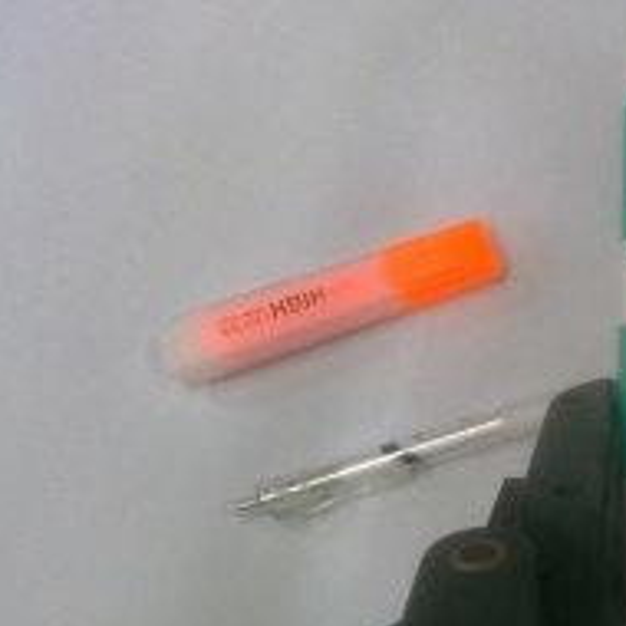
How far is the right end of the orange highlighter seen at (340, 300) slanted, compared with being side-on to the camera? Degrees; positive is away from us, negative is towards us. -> -6
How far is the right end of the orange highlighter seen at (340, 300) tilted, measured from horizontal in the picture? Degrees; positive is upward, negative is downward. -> 19
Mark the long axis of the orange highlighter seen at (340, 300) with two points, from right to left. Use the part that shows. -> (496, 247) and (162, 360)
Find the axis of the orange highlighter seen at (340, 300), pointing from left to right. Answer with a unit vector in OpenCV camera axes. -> [0.93, -0.36, -0.13]
